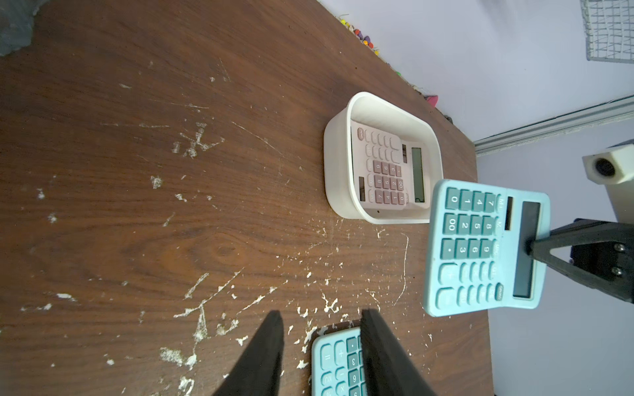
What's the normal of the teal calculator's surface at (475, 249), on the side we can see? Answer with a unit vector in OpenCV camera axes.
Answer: (0.34, 0.08, -0.94)
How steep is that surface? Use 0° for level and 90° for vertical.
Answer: 21 deg.
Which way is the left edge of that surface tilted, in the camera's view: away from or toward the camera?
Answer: Toward.
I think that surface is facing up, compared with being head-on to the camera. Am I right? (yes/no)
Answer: No.
